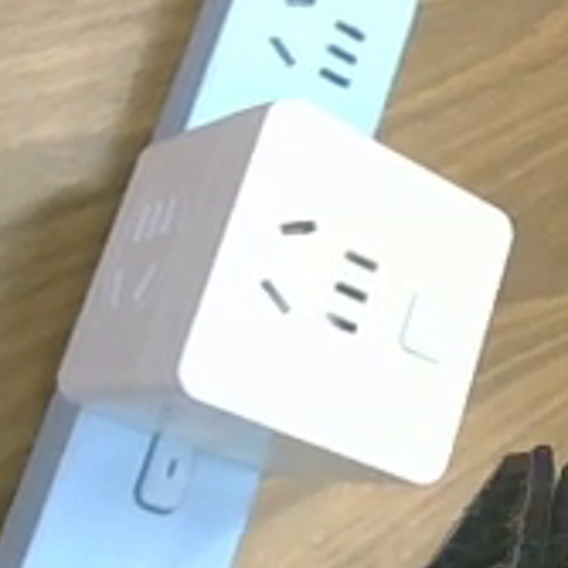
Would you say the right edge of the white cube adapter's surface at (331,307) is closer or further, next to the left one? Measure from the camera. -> further
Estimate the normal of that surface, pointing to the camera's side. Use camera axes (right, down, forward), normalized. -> [0.44, -0.09, -0.89]
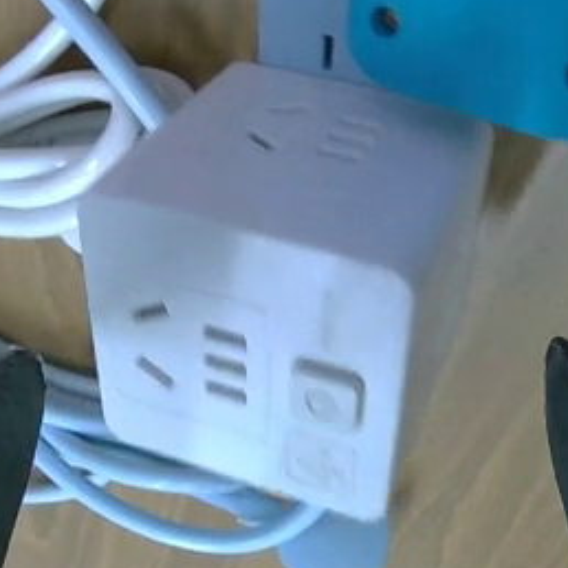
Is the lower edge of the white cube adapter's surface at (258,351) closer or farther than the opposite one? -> farther
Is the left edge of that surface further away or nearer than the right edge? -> further away
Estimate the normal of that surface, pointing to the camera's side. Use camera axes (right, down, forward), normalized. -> [-0.37, 0.53, -0.76]
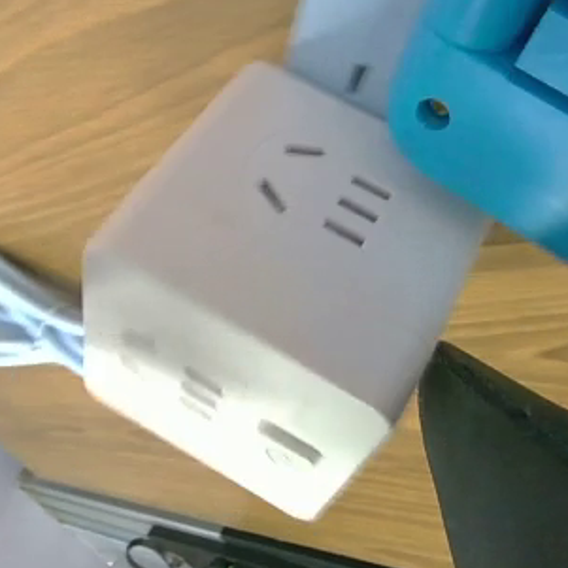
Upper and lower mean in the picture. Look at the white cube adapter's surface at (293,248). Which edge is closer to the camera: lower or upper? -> lower
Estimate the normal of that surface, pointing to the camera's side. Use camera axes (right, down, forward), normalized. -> [0.14, -0.46, -0.88]
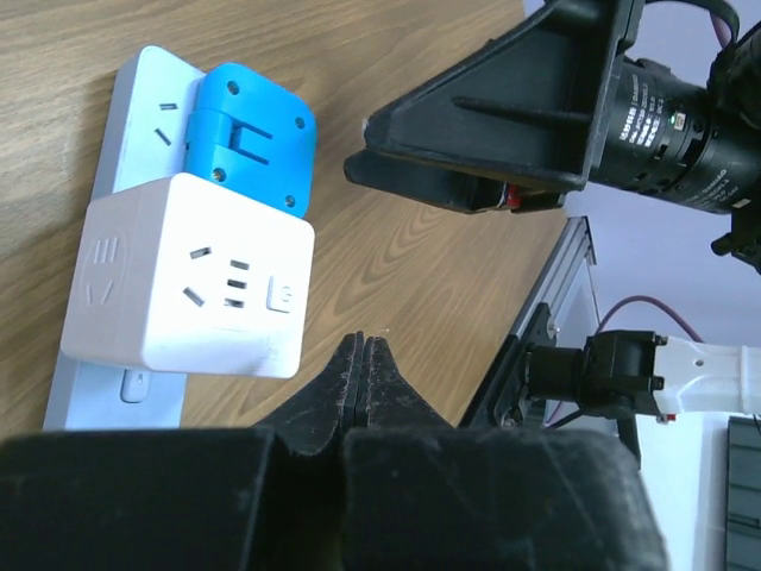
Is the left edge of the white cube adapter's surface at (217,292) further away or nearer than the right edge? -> nearer
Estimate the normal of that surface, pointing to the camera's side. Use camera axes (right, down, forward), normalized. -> [0.78, -0.02, -0.62]
